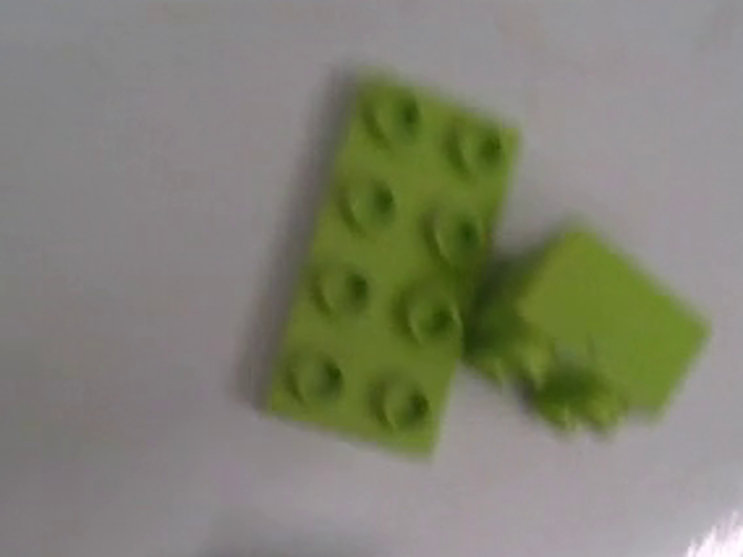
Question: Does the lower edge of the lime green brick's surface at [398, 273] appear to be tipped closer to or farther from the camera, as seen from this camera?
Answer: closer

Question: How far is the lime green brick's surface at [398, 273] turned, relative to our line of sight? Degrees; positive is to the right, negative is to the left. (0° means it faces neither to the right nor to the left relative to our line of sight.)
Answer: 15

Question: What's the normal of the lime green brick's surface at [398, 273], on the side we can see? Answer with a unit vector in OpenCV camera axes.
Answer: (0.22, -0.17, -0.96)

